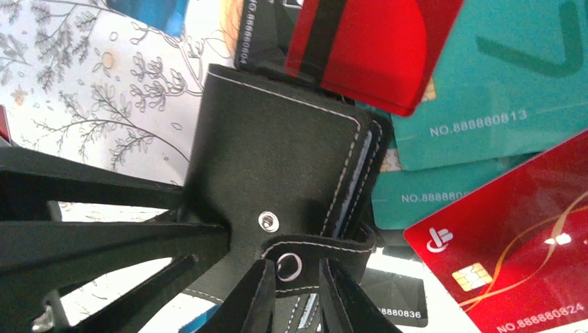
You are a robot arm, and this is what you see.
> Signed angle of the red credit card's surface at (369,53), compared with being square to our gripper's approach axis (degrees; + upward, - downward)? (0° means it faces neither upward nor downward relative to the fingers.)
14
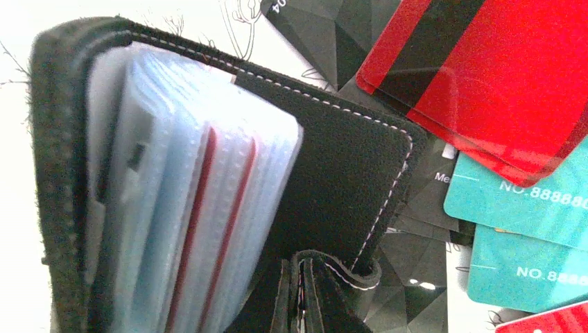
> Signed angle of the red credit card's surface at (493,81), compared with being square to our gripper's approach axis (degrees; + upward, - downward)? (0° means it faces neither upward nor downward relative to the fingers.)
13
